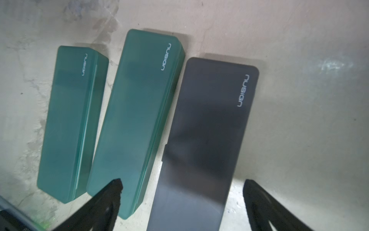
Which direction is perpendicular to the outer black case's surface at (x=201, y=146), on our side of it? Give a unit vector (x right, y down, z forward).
x=-0.25, y=-0.03, z=-0.97
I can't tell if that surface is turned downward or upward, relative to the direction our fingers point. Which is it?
upward
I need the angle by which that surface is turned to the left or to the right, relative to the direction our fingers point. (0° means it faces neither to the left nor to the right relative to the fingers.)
17° to the left
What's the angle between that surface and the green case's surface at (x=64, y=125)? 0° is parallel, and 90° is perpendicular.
1°
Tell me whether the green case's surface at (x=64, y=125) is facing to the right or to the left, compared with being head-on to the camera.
to the left
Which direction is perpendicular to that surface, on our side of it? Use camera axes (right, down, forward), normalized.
x=-0.23, y=-0.03, z=-0.97
